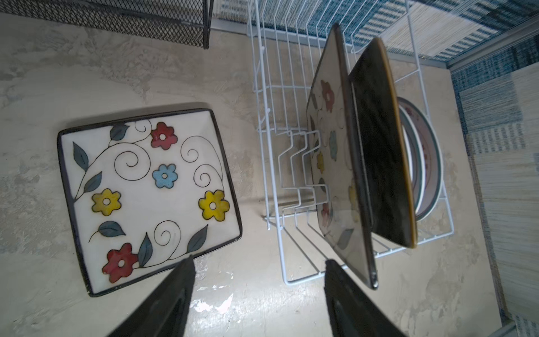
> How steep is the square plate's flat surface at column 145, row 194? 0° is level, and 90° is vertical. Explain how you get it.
Normal (right, down, forward): [0.38, -0.12, -0.92]
Up: [0.36, -0.12, -0.92]
Result: 1°
